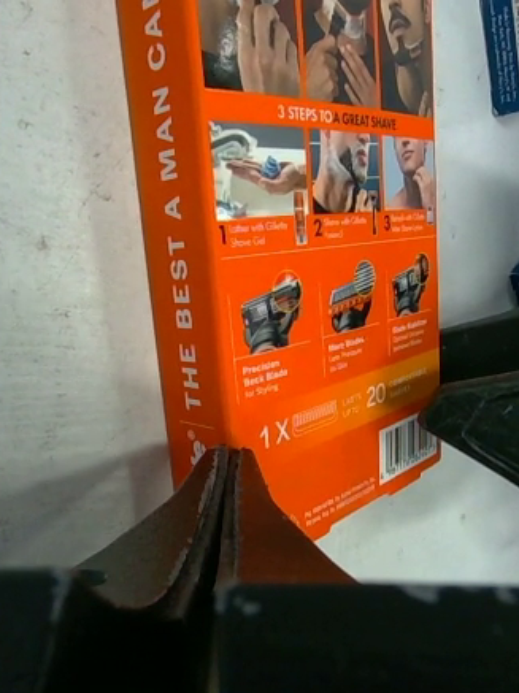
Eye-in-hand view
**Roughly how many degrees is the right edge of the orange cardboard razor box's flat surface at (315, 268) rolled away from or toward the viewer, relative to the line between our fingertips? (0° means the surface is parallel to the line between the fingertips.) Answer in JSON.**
{"direction": "away", "degrees": 44}

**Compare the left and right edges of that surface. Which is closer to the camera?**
left

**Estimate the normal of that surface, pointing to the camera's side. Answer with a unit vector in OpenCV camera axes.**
x=0.69, y=0.06, z=-0.72

